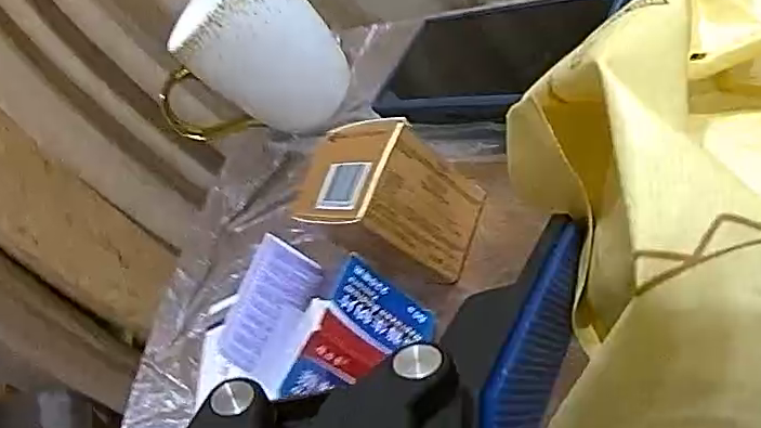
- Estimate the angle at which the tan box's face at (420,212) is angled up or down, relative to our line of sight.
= down by 1 deg
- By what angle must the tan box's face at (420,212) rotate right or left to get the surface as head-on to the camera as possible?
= turn it left by 36 deg
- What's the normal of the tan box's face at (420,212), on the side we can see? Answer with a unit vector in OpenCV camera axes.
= [0.54, 0.02, -0.84]
